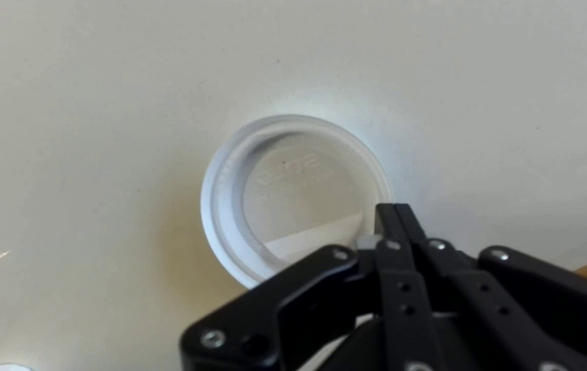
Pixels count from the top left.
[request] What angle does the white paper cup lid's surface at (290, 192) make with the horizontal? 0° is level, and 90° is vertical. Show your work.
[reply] Normal (right, down, forward): (-0.08, 0.29, -0.95)
Up: (-0.07, 0.30, -0.95)
Result: 0°
